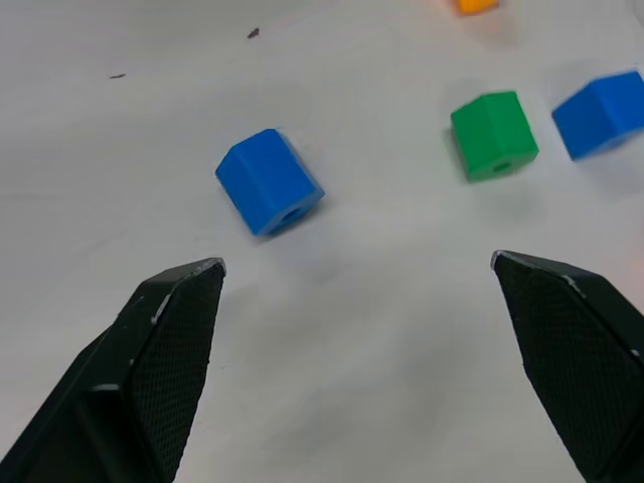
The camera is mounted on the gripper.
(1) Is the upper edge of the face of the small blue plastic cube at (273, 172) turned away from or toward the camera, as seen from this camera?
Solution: Away.
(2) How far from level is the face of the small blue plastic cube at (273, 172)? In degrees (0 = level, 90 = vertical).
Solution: 0 degrees.
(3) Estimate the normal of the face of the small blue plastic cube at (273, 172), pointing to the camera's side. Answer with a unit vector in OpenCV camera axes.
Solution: [0.20, -0.25, -0.95]
